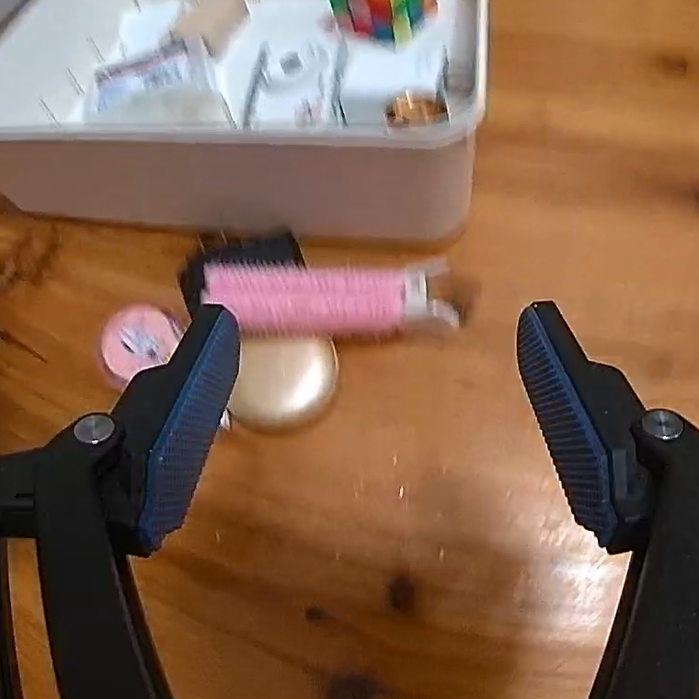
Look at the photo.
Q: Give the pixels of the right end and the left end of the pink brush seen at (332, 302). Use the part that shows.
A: (461, 301) and (203, 297)
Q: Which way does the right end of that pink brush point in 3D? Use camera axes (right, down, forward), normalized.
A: x=0.99, y=0.00, z=0.12
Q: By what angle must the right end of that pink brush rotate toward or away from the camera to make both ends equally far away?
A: turn it toward the camera by 5 deg
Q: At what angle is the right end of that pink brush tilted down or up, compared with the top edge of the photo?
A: down by 1 deg
